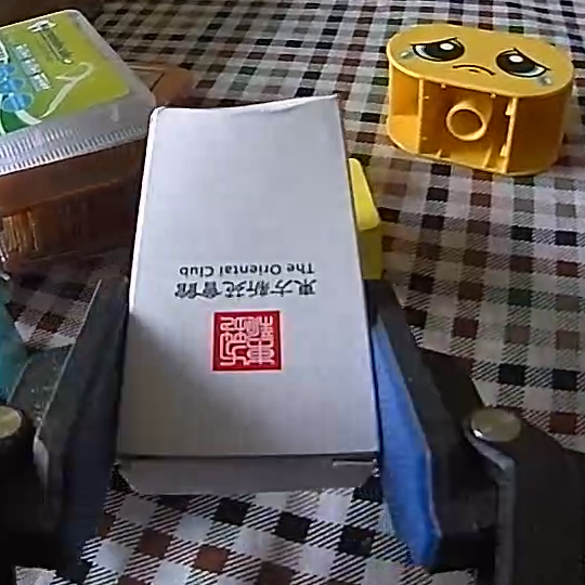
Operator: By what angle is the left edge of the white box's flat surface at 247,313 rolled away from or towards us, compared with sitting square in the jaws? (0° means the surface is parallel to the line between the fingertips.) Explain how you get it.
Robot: Normal (right, down, forward): [-0.03, -0.47, -0.88]
Line between the fingertips: [1.00, -0.01, 0.08]
Result: 5° away from us
